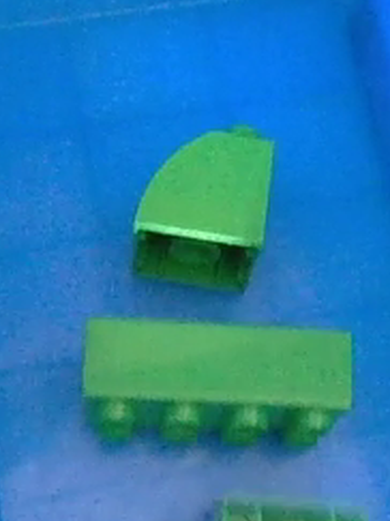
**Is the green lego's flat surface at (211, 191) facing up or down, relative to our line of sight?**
Up.

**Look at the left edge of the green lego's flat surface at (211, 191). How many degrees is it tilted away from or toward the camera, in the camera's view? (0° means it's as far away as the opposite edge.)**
5° toward the camera.

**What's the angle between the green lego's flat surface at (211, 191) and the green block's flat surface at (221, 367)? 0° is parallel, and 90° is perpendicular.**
4°.

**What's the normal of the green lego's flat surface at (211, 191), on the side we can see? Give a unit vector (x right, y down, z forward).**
x=0.06, y=-0.41, z=-0.91

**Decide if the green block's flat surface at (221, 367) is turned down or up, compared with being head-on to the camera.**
Up.

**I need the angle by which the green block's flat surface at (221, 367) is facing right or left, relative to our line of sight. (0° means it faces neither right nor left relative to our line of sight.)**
6° right.

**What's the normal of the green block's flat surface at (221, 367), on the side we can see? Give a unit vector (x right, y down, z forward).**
x=0.08, y=-0.35, z=-0.93

